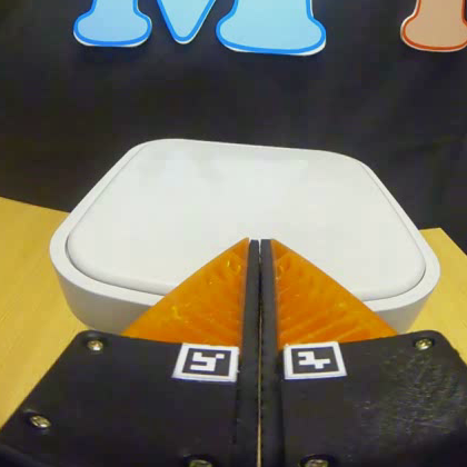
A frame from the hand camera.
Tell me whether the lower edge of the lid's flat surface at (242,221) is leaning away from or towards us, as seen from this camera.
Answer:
Towards us.
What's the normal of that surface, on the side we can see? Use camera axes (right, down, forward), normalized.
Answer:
x=0.05, y=-0.80, z=-0.59
